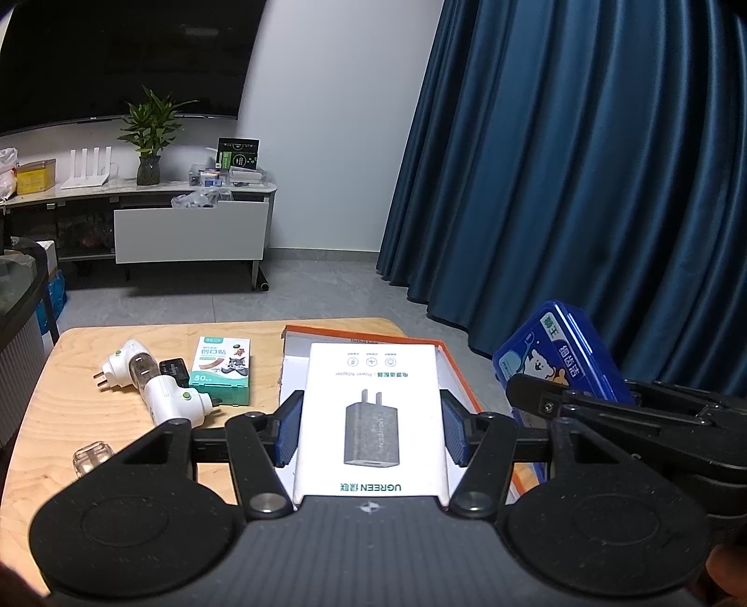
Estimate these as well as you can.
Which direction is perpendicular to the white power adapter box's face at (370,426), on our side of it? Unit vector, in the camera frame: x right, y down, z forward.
x=0.01, y=-0.76, z=-0.65
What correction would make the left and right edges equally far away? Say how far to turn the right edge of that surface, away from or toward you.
0 deg
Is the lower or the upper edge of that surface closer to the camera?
The lower edge
